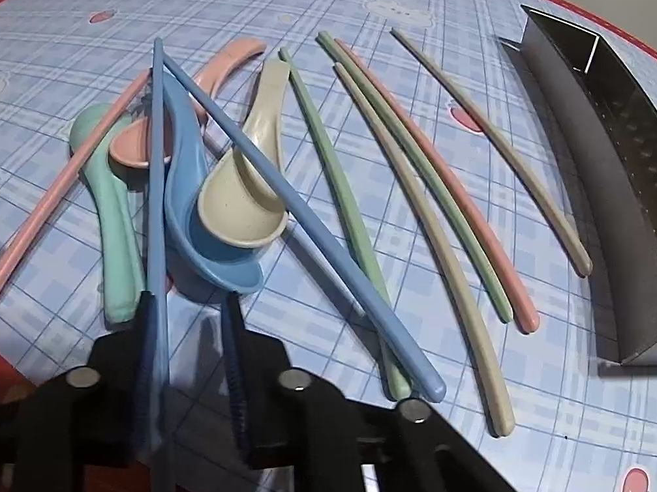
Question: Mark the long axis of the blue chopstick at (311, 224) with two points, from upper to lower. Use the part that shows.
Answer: (166, 58) and (441, 399)

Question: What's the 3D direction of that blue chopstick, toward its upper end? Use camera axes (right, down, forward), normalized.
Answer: x=-0.60, y=-0.74, z=0.31

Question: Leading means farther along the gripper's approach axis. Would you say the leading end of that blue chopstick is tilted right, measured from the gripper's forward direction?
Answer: No

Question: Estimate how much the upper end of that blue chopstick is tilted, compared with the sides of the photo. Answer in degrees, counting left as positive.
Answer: 39

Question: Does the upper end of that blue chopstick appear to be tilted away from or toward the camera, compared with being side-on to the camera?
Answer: Away from the camera

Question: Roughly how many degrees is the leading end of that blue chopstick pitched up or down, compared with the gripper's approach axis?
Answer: 35° up

